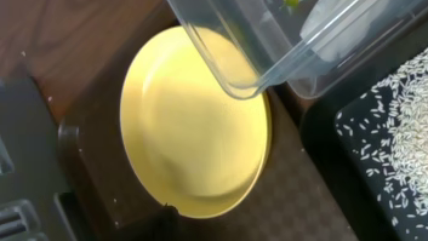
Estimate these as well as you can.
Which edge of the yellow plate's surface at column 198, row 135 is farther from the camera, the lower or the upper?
The lower edge.
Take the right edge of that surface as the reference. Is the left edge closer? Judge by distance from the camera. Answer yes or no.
No.
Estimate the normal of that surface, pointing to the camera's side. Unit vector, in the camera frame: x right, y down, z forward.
[-0.68, 0.12, -0.73]
